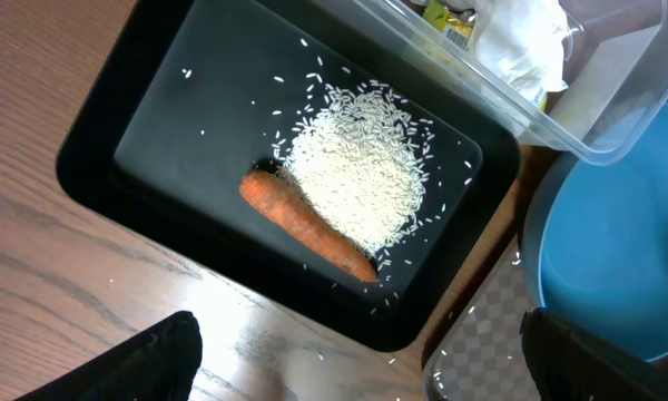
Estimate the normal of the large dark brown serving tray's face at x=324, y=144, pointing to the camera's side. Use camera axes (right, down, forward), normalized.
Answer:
x=0.04, y=0.14, z=-0.99
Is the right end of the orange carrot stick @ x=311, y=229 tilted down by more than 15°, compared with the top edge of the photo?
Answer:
yes
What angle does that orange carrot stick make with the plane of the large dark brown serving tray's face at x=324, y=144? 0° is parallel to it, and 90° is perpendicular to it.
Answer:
9°
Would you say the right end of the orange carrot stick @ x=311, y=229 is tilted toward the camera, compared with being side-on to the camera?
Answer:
no
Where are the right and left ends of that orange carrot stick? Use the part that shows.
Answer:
x=376, y=280 and x=244, y=176
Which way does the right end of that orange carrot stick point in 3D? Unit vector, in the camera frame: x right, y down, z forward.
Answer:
x=0.73, y=0.62, z=0.27
